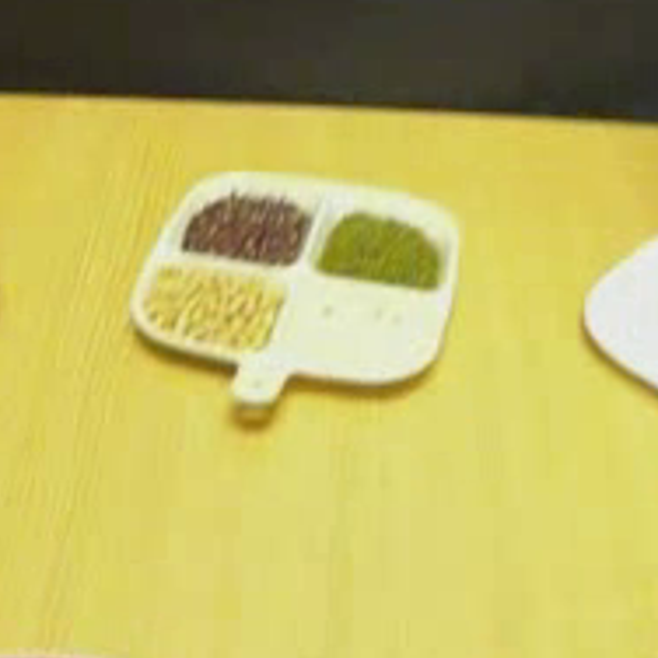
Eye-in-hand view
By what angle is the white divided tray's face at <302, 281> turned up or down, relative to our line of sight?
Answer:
48 degrees up
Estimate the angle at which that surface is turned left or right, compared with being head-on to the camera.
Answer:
5 degrees right
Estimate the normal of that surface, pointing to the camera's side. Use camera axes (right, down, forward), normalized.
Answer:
x=0.08, y=-0.70, z=-0.71
